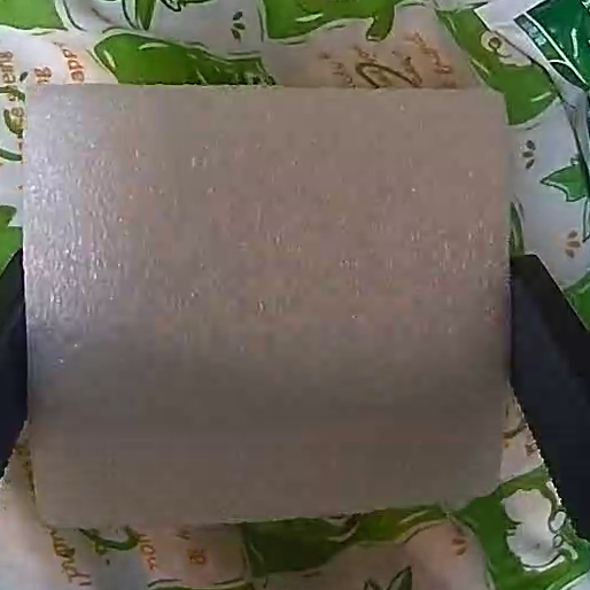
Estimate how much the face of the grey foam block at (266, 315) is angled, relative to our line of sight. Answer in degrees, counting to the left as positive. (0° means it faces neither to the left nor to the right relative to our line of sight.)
-7

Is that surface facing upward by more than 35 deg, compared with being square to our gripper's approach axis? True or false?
false

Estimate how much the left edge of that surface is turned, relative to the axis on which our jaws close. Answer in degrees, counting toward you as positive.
7

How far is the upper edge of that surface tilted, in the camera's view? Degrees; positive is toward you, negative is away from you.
10

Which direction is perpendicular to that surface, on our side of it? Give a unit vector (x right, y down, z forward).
x=0.16, y=0.14, z=-0.98

